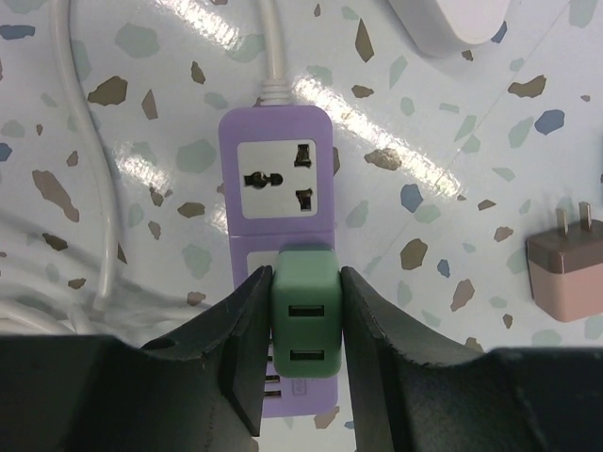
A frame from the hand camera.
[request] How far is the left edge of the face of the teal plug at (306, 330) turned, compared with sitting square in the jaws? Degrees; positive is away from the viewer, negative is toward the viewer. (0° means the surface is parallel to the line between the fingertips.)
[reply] -1
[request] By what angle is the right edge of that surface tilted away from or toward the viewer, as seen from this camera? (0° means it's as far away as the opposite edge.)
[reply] Away by 1 degree.
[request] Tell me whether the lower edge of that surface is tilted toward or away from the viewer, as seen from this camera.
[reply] Away.
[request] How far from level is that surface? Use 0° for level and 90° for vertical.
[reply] 3 degrees.
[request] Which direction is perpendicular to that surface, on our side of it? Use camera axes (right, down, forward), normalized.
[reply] [0.00, 0.23, -0.97]
